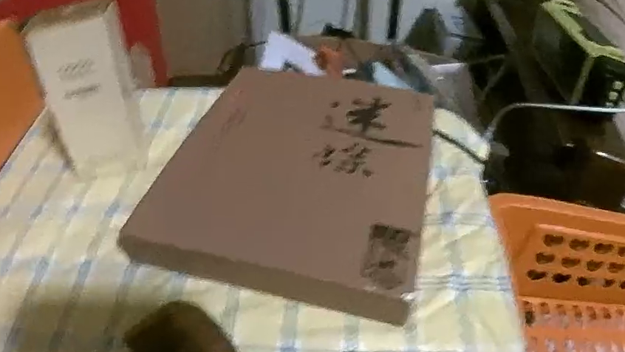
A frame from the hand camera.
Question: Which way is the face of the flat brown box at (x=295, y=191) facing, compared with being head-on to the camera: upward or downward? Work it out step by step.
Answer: Normal (right, down, forward): x=0.03, y=-0.76, z=-0.65
Result: up

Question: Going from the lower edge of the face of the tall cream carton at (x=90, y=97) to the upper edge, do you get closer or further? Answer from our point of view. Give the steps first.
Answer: Normal (right, down, forward): x=0.19, y=0.65, z=-0.74
Result: closer

